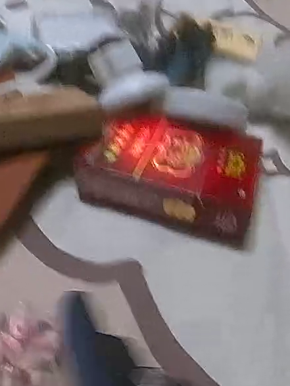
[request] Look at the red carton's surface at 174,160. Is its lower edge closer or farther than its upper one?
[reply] Closer.
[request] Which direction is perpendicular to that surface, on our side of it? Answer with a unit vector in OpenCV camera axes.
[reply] (0.03, -0.70, -0.72)
